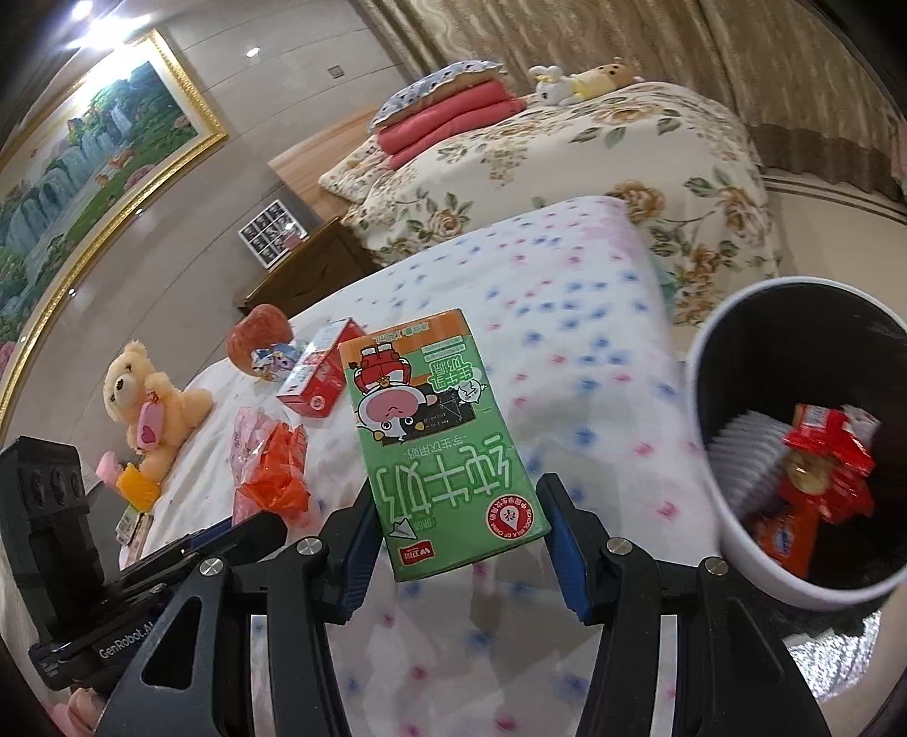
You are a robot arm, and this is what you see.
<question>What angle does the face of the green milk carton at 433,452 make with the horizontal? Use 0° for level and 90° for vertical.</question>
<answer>31°.</answer>
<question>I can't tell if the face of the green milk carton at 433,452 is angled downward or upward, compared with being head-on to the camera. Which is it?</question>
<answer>Upward.</answer>
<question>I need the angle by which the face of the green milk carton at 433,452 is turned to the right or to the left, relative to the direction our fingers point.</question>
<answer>To the left by 2°.</answer>
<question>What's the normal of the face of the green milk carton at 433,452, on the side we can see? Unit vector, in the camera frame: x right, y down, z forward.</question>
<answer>x=-0.04, y=-0.48, z=-0.88</answer>
